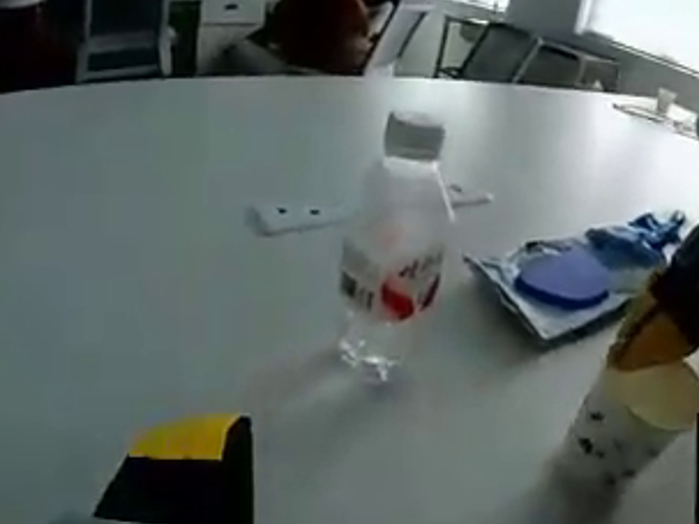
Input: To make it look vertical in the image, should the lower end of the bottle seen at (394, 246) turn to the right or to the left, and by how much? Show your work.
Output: Ends: lower (371, 380); upper (421, 113)
Result: Turn it right by 11°
